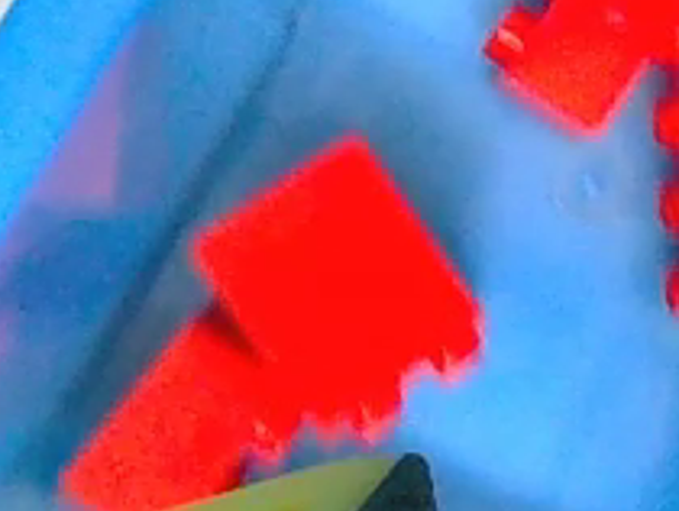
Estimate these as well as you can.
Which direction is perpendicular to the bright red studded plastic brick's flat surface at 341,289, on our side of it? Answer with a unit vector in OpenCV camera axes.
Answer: [-0.04, 0.08, -1.00]
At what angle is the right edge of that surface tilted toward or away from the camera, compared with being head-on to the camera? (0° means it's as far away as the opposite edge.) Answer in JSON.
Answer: {"direction": "toward", "degrees": 2}
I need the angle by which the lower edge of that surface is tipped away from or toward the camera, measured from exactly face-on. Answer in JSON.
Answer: {"direction": "away", "degrees": 6}
